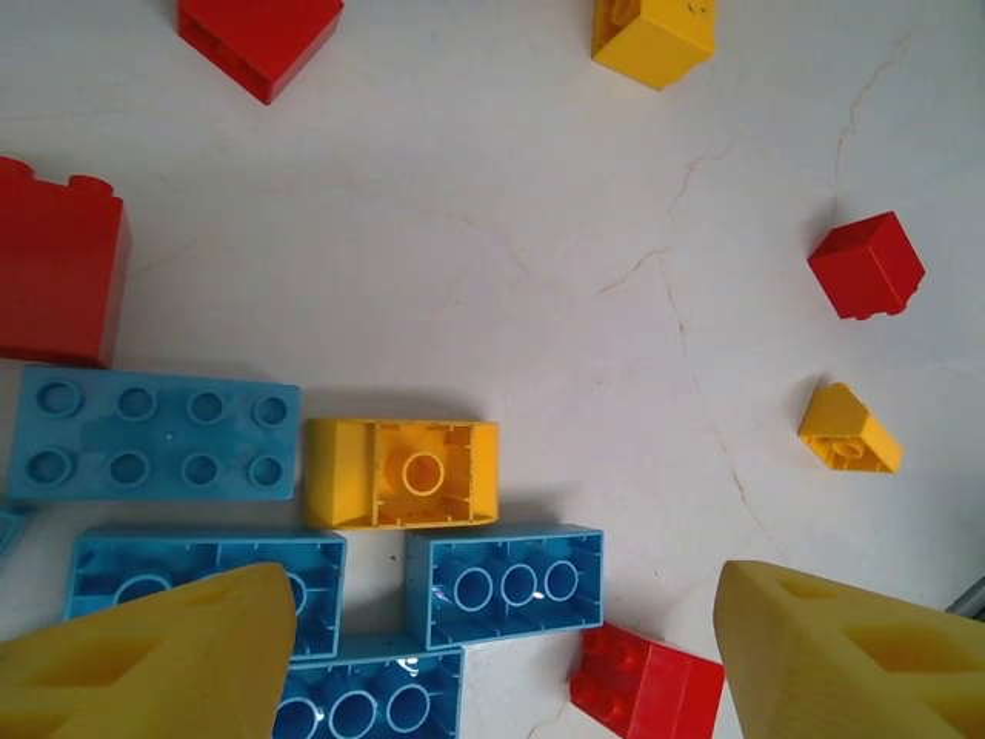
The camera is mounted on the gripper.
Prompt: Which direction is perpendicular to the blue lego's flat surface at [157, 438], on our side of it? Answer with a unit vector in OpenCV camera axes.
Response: [0.47, -0.09, -0.88]

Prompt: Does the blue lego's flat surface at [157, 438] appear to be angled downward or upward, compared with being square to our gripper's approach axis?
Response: Upward

